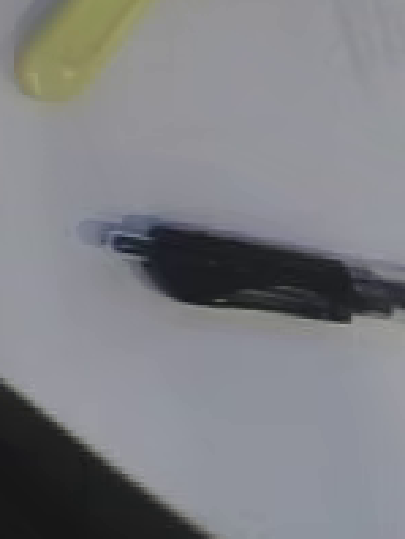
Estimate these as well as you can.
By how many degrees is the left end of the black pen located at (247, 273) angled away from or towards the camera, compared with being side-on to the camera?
33 degrees towards
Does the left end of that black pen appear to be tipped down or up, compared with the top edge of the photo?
up
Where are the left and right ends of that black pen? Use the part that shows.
(103, 243) and (404, 306)
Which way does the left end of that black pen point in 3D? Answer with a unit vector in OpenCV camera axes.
(-0.84, -0.17, -0.51)
